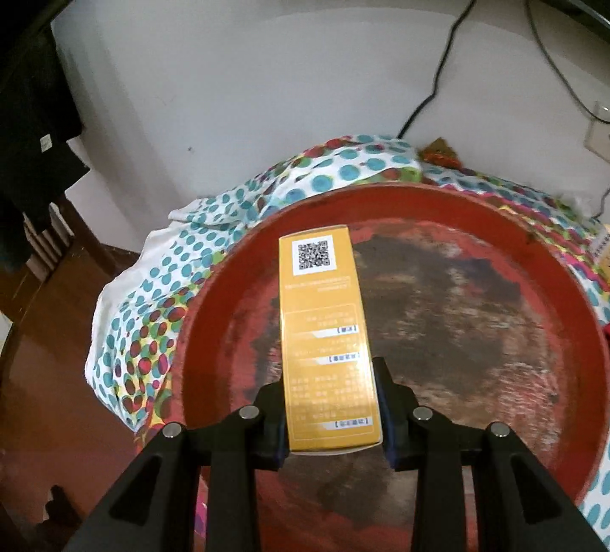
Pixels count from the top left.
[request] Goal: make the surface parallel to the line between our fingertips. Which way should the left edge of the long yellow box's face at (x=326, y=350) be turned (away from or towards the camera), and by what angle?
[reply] Turn it 4 degrees towards the camera
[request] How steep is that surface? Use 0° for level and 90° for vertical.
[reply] 9 degrees
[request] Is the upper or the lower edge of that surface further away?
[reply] The upper edge
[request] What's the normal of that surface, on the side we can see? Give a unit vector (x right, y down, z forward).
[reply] (-0.15, -0.49, -0.86)
